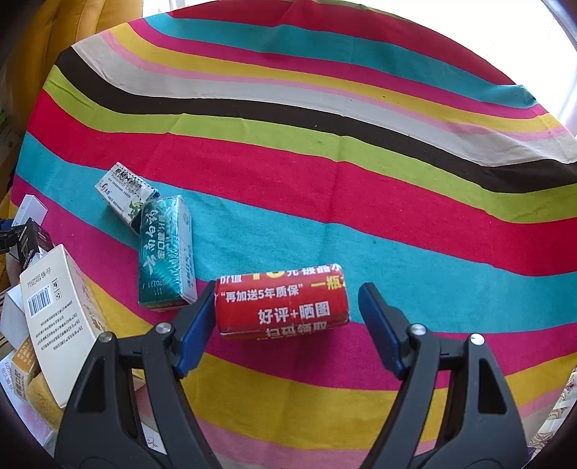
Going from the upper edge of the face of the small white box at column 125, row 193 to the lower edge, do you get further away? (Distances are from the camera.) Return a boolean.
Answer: False
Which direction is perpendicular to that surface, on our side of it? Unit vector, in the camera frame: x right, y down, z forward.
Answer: x=0.05, y=-0.43, z=-0.90
